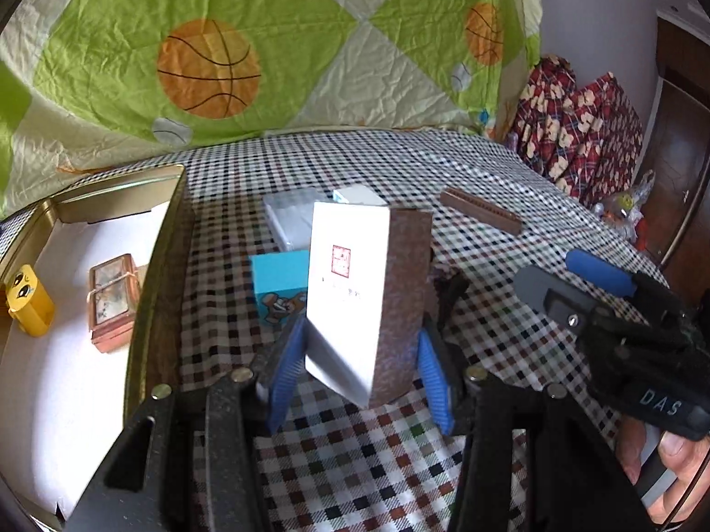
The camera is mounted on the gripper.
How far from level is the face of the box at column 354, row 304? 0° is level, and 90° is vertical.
68 deg

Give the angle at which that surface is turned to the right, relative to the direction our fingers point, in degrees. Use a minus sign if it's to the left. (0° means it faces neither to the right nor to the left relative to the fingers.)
-42

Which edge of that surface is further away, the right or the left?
left

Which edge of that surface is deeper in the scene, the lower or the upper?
lower

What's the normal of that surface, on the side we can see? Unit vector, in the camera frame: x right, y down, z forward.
[-0.66, 0.09, -0.75]

